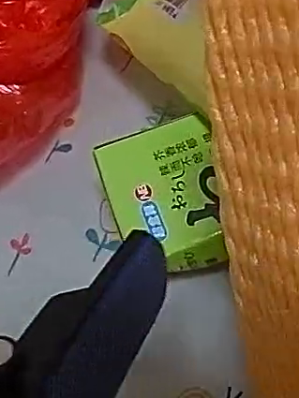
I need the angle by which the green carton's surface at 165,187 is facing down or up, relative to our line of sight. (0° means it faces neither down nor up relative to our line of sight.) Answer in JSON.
{"direction": "up", "degrees": 16}

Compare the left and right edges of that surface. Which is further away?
Left

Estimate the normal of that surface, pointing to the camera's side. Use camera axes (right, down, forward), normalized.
x=-0.21, y=-0.25, z=-0.94

